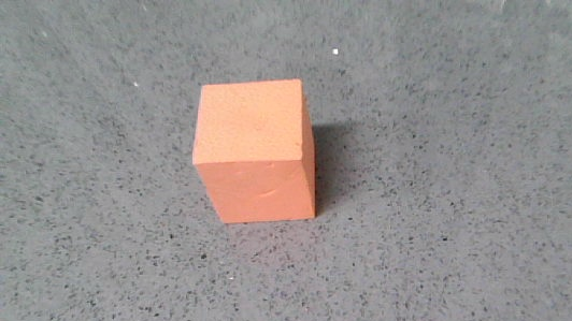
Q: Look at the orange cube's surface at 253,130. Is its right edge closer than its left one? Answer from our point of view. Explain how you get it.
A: Normal (right, down, forward): [-0.13, -0.62, -0.77]
Result: Yes.
